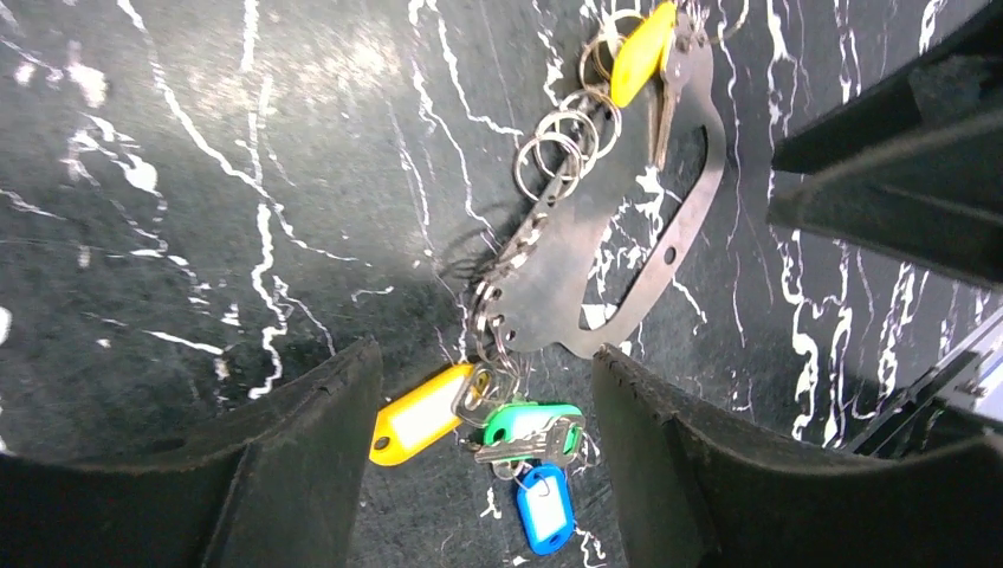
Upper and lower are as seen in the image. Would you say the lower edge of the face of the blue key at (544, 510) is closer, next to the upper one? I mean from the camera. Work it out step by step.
Normal (right, down, forward): (0.48, 0.24, -0.85)
Result: no

